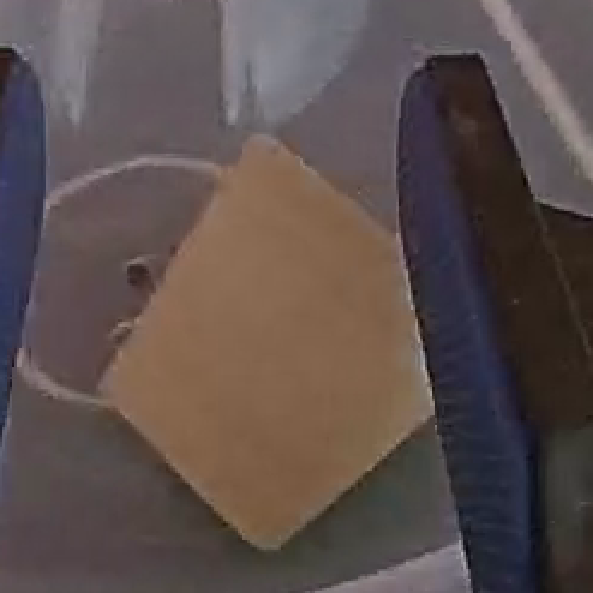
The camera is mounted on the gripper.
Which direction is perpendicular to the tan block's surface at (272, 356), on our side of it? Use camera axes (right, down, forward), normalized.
[-0.53, 0.13, -0.84]
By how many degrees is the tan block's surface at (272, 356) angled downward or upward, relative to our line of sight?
down by 11°
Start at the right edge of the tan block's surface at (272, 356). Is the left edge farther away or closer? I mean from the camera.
farther away
